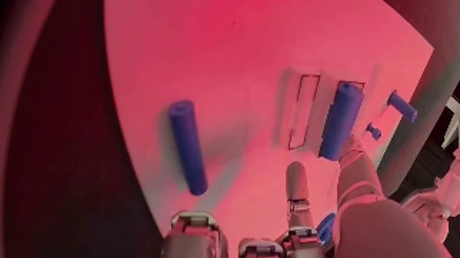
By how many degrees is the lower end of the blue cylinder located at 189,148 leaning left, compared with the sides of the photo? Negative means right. -13
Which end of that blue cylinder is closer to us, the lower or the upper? The upper end
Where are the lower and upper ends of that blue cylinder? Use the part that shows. 201,194 and 179,101
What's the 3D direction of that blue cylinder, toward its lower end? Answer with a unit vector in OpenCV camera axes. [0.11, 0.85, 0.52]
